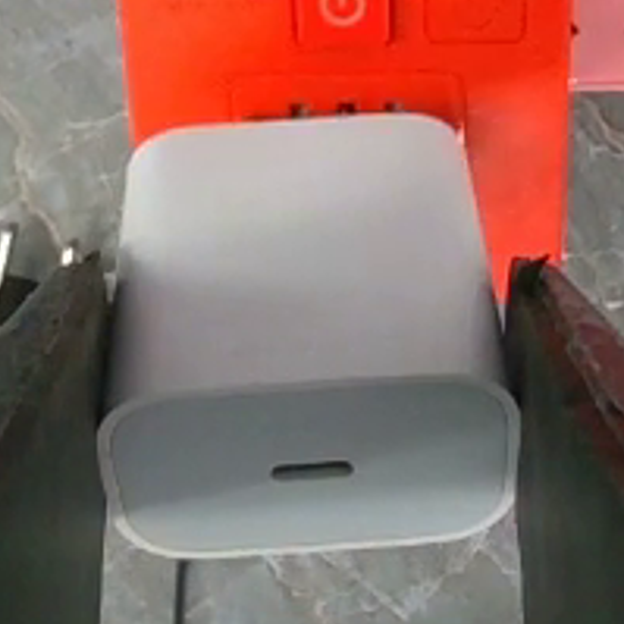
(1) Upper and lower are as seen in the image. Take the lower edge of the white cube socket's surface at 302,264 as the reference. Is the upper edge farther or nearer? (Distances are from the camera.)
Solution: Farther
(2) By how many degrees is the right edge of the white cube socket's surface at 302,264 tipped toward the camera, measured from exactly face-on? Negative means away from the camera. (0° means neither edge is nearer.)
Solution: 5
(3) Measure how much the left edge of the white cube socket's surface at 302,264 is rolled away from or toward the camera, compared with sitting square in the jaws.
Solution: Away by 2°
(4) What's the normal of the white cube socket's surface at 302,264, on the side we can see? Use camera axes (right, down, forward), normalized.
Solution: x=-0.05, y=-0.73, z=-0.69
